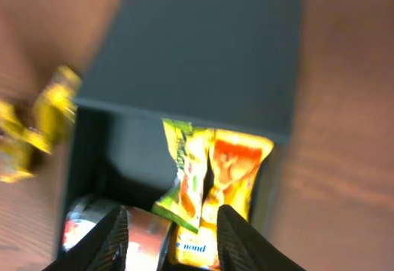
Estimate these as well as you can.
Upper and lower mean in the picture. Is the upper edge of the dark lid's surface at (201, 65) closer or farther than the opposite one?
farther

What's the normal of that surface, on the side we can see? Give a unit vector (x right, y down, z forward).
[-0.01, -0.40, -0.92]

